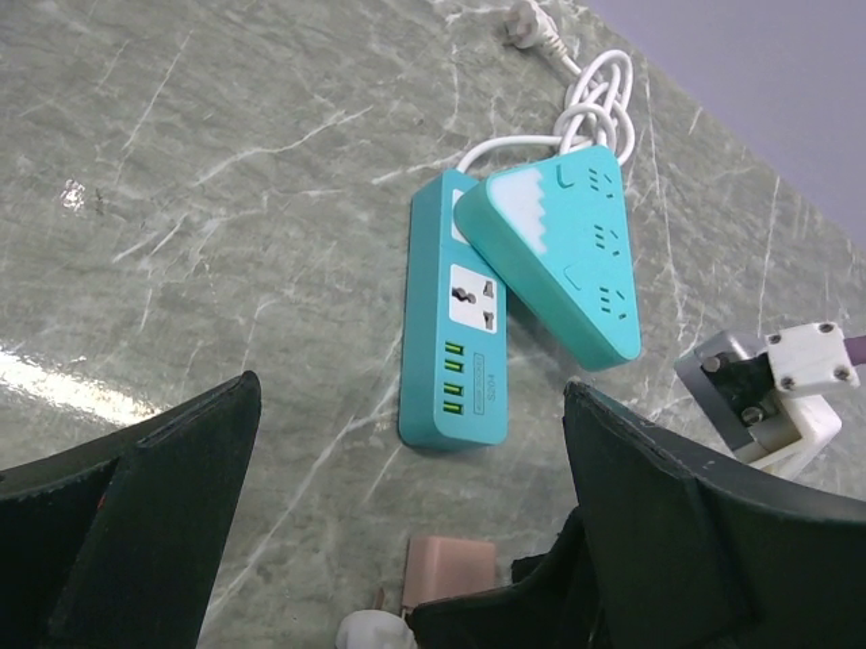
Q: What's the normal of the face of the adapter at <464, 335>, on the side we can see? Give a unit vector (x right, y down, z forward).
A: x=0.57, y=-0.28, z=-0.77
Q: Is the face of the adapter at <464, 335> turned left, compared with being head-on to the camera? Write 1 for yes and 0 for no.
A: 0
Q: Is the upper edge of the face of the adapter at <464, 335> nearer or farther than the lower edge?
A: farther
